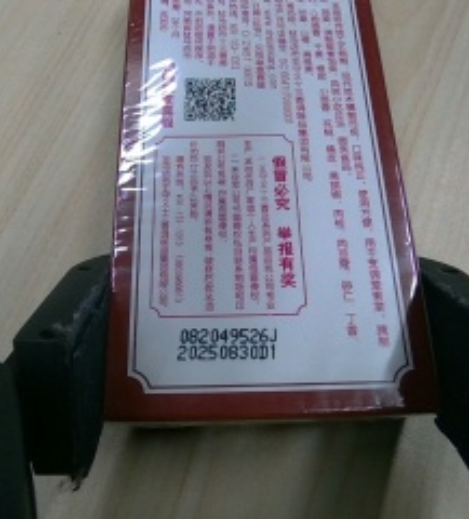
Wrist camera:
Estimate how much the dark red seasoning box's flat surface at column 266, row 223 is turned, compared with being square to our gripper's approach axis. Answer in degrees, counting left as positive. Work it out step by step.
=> Normal (right, down, forward): x=0.03, y=-0.33, z=-0.95
Fingers: x=-0.03, y=-0.30, z=0.95
Result: 0
